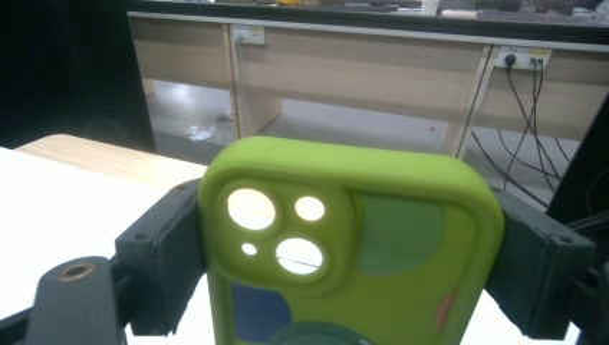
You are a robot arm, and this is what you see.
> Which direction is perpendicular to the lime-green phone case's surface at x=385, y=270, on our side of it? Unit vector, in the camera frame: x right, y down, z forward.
(-0.12, 0.33, -0.94)
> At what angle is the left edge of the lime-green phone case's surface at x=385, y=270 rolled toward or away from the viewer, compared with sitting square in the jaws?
away by 7 deg
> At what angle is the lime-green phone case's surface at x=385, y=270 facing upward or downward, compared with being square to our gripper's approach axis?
down by 2 deg
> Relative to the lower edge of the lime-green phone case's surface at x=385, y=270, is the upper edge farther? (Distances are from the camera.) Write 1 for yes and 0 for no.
0
